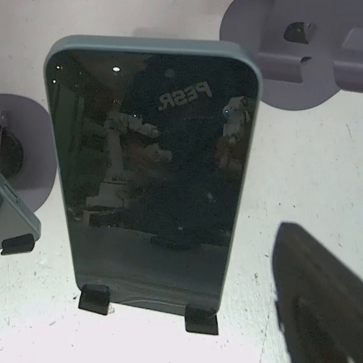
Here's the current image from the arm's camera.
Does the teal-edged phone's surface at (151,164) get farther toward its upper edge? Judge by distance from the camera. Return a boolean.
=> False
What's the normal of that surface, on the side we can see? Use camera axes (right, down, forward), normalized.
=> x=0.00, y=0.74, z=-0.67
